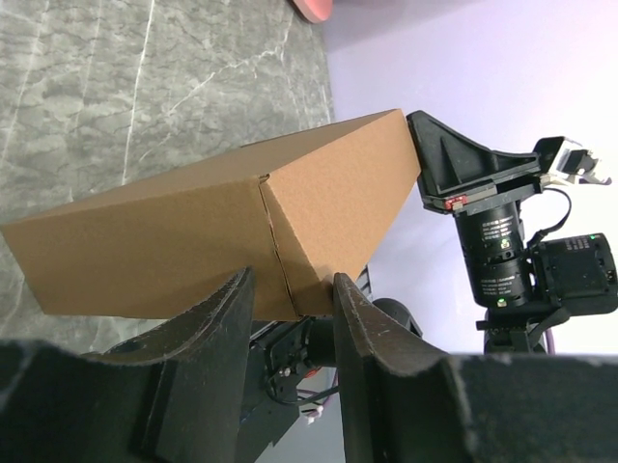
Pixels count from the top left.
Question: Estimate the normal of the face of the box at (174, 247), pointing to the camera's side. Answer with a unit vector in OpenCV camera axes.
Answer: (-0.36, 0.40, -0.84)

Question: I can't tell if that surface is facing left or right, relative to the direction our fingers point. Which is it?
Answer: Left.

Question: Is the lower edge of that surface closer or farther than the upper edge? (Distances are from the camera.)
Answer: Farther.

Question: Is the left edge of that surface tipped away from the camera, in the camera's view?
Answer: Yes.

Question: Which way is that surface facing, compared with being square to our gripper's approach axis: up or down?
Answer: Up.

